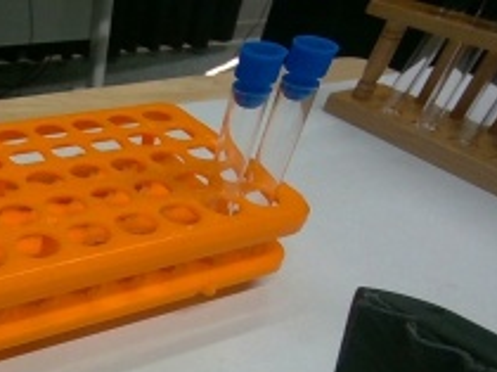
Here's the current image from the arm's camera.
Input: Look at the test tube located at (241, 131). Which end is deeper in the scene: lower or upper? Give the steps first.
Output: Ends: upper (262, 41); lower (222, 212)
Axis, lower to upper (right, down, forward): x=0.17, y=-0.76, z=-0.63
Result: the lower end
